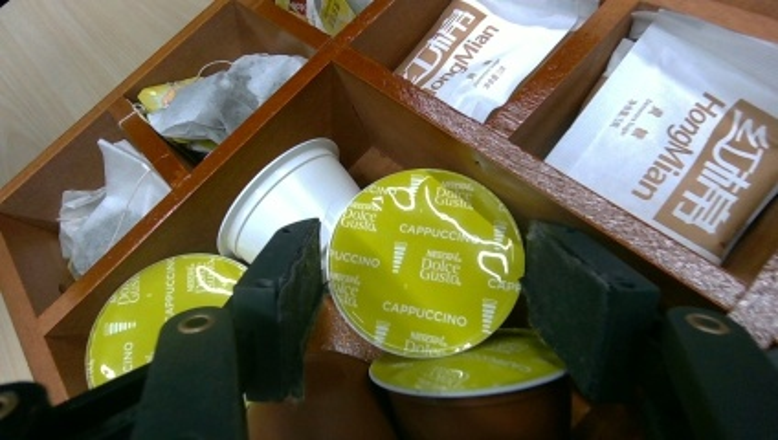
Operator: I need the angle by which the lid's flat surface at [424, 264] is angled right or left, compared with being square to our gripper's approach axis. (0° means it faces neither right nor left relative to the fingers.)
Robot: 10 degrees left
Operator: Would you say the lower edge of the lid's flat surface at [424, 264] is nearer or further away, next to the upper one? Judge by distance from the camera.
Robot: nearer
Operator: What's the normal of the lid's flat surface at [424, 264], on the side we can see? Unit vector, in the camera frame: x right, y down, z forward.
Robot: (-0.13, -0.35, -0.93)
